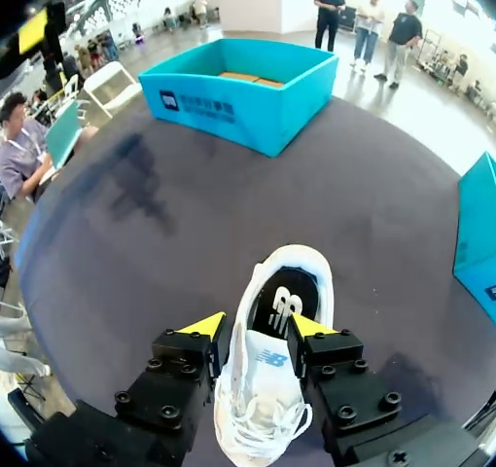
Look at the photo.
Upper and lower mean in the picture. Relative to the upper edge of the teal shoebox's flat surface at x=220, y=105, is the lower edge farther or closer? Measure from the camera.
Farther.
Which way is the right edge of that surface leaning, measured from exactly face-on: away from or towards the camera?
Towards.
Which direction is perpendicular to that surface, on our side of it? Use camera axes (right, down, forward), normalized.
(-0.55, 0.78, -0.30)
